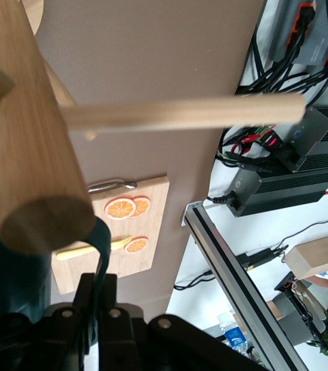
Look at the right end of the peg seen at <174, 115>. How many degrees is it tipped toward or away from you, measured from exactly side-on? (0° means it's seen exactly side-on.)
Away from me by 9 degrees
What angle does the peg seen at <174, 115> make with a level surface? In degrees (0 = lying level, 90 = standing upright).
19 degrees
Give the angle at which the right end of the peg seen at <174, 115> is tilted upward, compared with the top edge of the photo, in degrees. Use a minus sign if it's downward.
4
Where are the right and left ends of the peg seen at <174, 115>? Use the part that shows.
<305, 107> and <61, 122>
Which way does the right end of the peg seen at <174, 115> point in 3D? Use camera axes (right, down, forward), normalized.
x=1.00, y=-0.05, z=0.09
